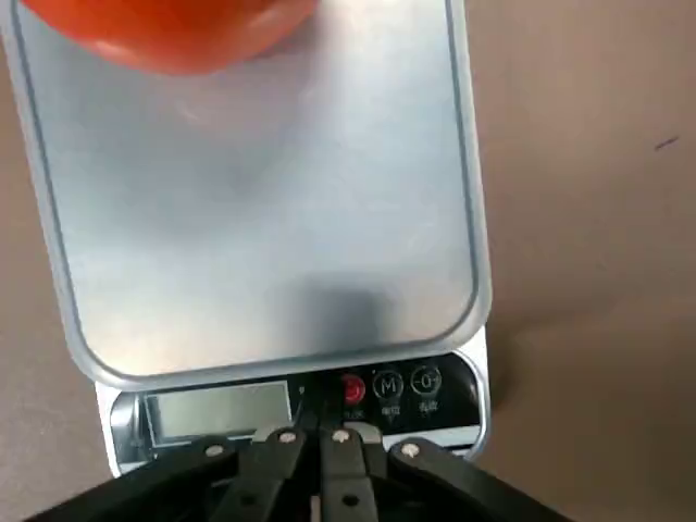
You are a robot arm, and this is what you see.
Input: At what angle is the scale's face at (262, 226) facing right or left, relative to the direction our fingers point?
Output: right by 3 deg
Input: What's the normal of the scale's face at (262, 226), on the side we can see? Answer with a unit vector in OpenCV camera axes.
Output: x=0.03, y=0.08, z=-1.00
